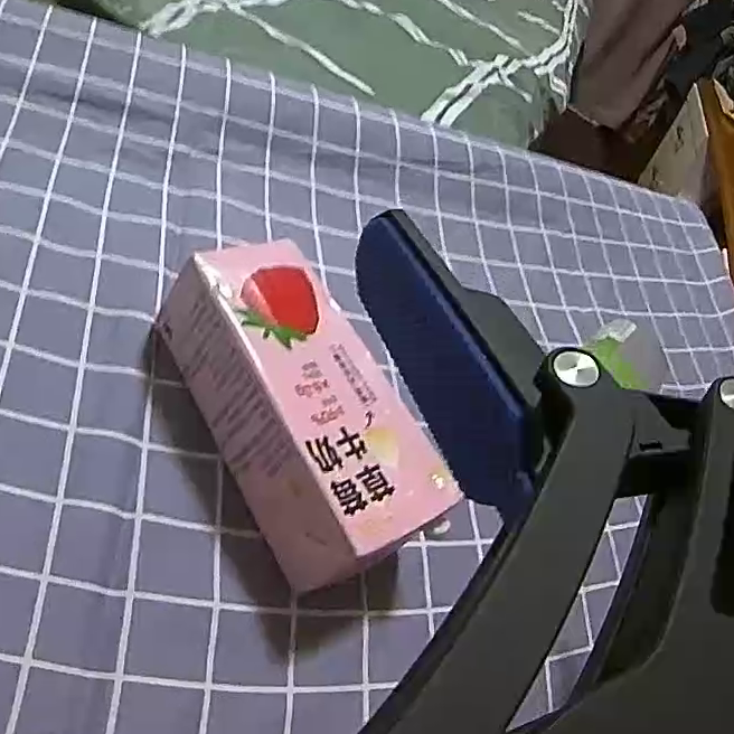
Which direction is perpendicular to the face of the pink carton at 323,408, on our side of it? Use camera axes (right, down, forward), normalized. x=0.50, y=-0.55, z=-0.67
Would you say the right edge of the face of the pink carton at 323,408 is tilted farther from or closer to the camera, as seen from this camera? Farther from the camera
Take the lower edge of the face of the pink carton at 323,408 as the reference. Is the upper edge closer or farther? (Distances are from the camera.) Farther
